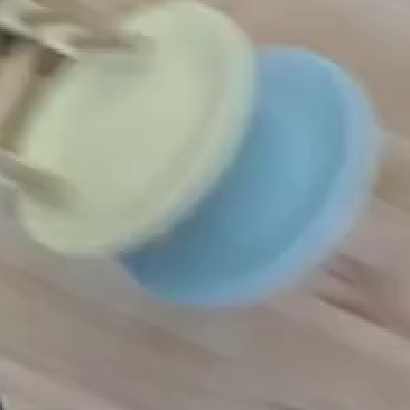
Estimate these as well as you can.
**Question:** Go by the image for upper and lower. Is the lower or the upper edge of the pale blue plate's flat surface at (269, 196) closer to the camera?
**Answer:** The lower edge.

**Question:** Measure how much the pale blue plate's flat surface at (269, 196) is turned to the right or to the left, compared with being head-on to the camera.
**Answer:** 40° to the left.

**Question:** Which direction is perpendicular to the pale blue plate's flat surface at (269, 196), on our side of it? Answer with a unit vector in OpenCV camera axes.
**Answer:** [-0.63, -0.39, -0.67]

